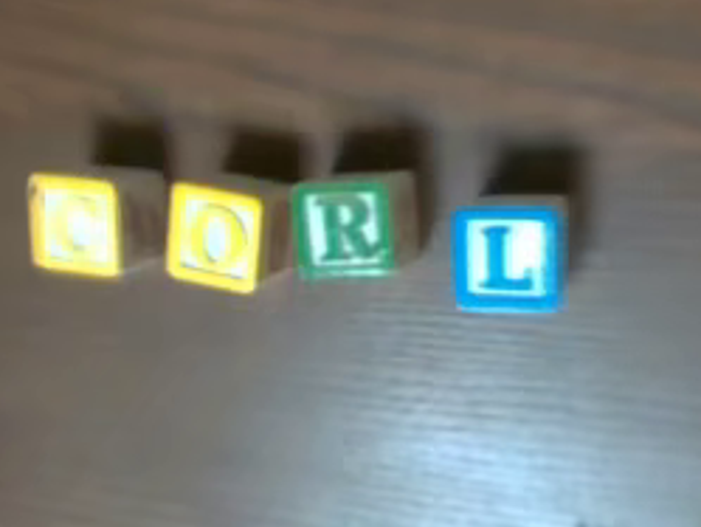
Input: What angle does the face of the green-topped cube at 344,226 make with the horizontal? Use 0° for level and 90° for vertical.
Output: 2°
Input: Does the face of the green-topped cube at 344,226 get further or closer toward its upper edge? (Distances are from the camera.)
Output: Closer
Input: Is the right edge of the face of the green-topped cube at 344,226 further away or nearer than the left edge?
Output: Nearer
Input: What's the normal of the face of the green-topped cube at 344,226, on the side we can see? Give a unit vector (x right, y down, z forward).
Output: (-0.34, 0.22, -0.91)
